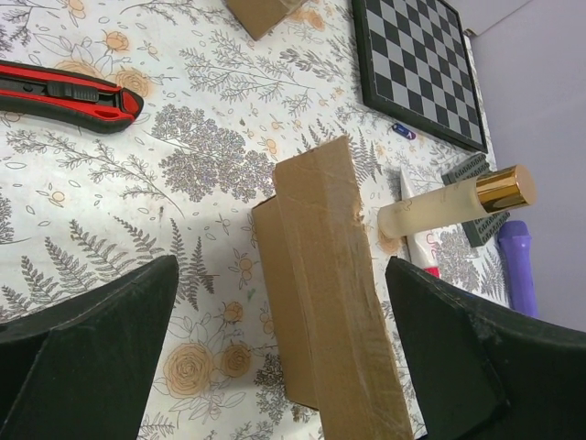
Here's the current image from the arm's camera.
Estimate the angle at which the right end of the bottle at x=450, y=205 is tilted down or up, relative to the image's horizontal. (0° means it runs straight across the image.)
15° up
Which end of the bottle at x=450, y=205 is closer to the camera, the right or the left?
the right end
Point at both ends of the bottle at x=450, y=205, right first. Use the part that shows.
x=534, y=182 and x=378, y=224
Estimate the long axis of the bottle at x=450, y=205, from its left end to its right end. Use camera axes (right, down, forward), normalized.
(0.58, -0.21, -0.78)
